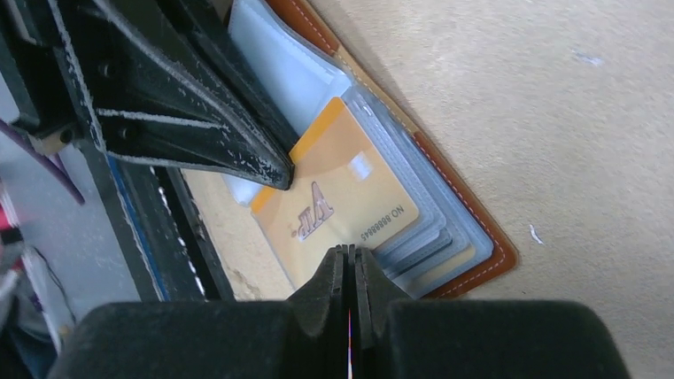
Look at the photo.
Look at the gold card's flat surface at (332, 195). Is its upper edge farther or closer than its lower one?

Closer

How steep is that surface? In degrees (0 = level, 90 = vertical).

4°

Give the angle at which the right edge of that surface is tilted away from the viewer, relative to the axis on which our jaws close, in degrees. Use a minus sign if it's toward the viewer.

-34

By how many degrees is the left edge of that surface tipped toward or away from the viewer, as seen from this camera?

Away by 38°

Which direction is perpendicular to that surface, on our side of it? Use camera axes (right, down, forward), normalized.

x=-0.58, y=0.26, z=-0.77

